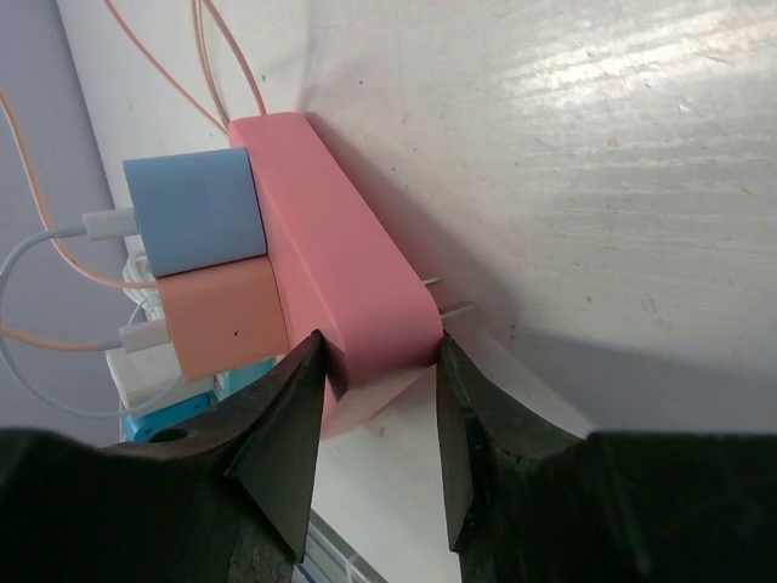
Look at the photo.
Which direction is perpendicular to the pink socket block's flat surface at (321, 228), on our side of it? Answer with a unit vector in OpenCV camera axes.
(0.03, -0.66, -0.75)

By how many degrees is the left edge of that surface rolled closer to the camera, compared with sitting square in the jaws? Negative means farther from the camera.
3

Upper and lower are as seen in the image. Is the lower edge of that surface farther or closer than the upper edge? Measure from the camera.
closer

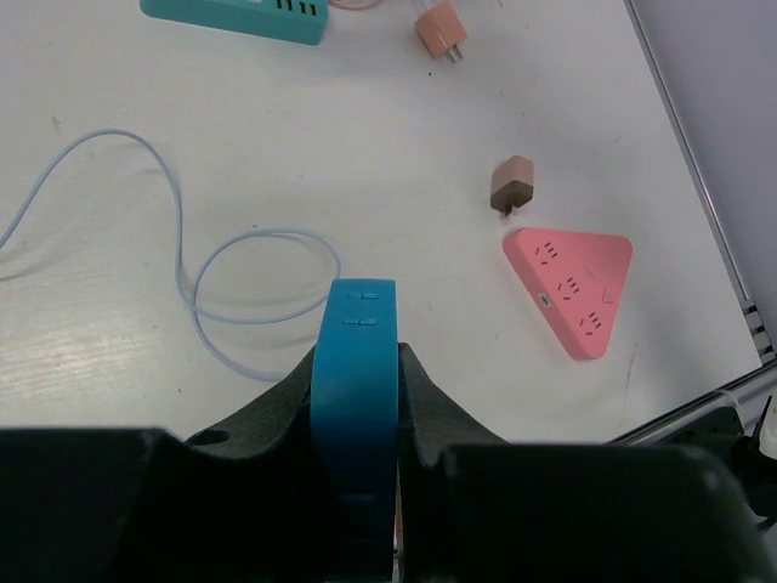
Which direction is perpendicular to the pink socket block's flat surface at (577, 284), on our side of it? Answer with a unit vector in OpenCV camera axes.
(0.24, -0.13, -0.96)

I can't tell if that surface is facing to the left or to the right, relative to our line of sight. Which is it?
to the right

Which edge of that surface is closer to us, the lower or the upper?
the lower edge

